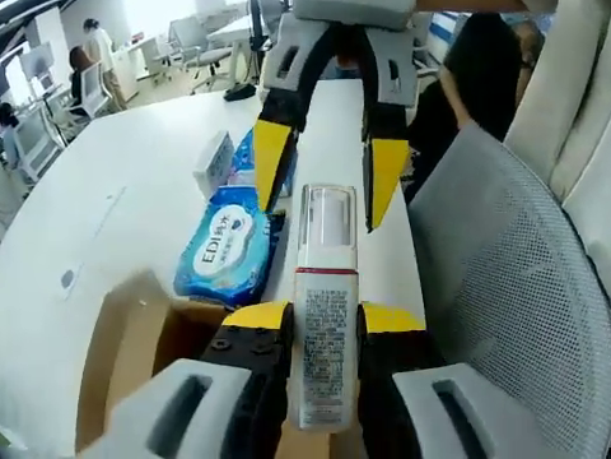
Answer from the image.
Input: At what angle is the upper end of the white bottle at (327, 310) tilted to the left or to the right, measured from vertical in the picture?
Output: to the right by 2°
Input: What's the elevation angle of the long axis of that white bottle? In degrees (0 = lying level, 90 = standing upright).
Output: 18°
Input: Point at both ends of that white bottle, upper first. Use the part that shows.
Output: (330, 185) and (323, 431)
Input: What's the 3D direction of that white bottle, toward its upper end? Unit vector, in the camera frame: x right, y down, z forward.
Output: x=0.06, y=-0.95, z=0.31
